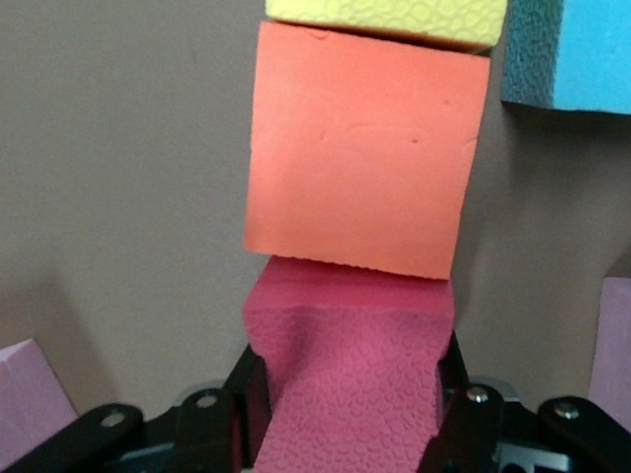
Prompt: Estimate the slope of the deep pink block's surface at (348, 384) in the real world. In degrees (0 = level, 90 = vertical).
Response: 2 deg

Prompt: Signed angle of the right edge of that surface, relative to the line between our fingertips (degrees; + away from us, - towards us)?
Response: 0

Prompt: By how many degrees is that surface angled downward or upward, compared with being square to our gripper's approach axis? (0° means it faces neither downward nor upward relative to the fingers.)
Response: down by 6 deg

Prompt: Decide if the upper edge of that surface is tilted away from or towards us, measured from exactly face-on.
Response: towards

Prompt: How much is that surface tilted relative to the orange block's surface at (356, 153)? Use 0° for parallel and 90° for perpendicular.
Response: 1 deg

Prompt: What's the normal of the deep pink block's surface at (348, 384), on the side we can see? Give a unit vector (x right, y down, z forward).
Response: [-0.14, 0.34, -0.93]

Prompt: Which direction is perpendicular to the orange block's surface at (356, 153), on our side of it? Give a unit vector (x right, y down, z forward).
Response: [-0.15, 0.35, -0.92]

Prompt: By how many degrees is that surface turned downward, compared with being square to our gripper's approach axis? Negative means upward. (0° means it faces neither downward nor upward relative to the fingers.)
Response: 7

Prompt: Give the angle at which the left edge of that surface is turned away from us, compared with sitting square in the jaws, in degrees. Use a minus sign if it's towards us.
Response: 2

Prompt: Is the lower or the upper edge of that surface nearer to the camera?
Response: upper

